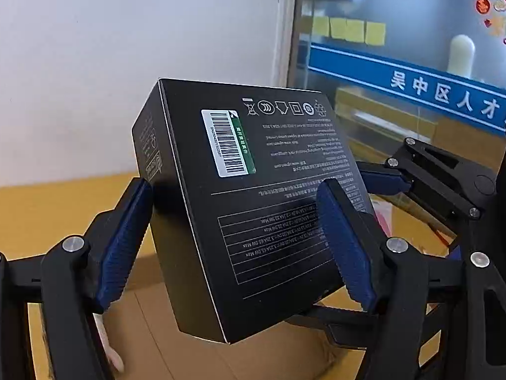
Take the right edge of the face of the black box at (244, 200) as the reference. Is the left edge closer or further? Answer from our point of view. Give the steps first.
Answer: Normal (right, down, forward): (0.55, -0.26, -0.79)
Result: Closer
